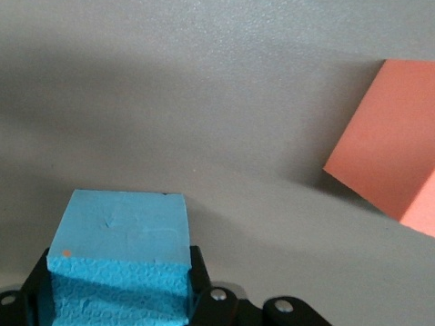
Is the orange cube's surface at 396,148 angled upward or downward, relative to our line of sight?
Up.
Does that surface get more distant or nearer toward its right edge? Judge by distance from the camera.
Nearer.
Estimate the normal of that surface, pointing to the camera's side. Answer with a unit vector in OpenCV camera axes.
(-0.88, -0.35, -0.31)
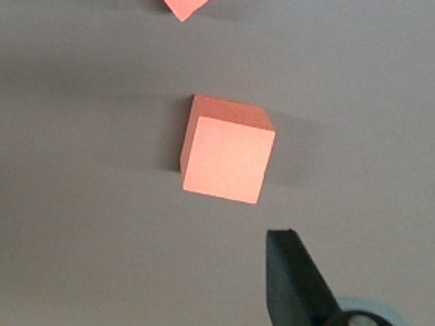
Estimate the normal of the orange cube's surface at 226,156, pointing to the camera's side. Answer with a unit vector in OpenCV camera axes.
(0.07, 0.39, -0.92)
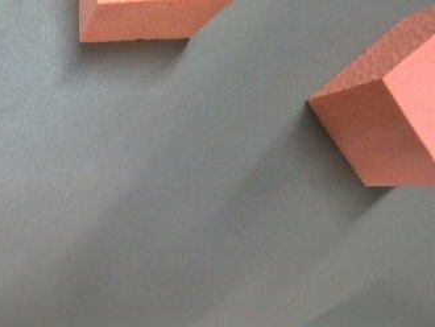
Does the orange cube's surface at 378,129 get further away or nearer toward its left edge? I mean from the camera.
Further away.
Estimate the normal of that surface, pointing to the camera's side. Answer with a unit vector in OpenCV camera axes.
(-0.72, 0.63, -0.29)
